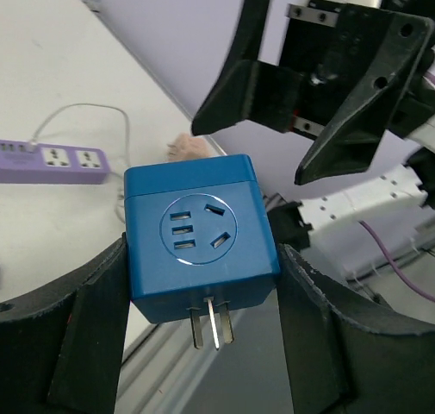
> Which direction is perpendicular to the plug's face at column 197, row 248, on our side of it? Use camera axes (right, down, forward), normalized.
x=0.03, y=-0.48, z=-0.87
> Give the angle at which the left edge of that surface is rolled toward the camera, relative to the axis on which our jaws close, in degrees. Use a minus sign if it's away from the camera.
2
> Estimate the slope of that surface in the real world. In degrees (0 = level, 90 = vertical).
38°
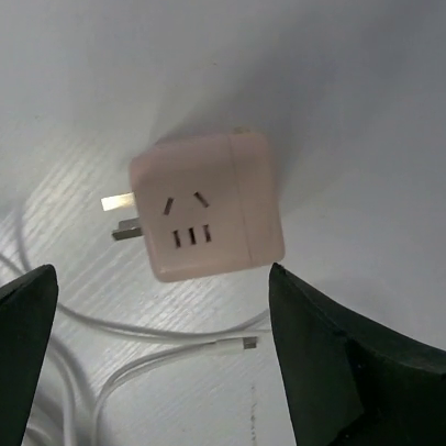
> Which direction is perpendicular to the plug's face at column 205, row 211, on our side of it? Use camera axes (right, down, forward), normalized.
x=0.03, y=0.22, z=-0.97
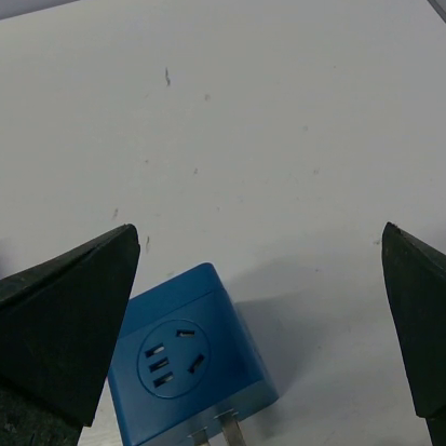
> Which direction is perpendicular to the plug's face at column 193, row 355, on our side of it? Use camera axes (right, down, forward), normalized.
x=-0.22, y=-0.48, z=-0.85
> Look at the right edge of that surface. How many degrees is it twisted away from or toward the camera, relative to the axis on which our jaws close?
7° toward
